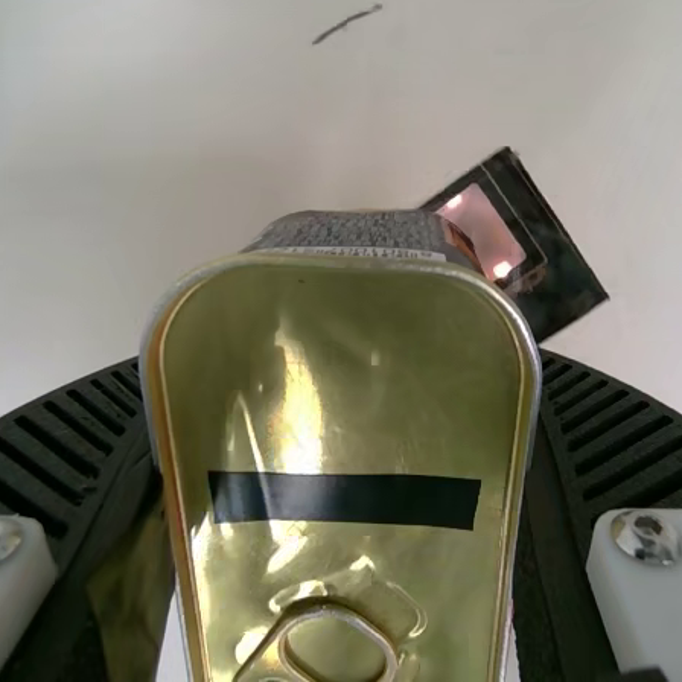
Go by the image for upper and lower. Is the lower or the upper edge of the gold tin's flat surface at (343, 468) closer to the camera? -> the upper edge
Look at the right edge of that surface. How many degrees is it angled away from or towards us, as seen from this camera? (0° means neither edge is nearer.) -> towards us by 5°
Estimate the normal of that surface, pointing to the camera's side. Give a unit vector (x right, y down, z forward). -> [-0.08, 0.31, -0.95]
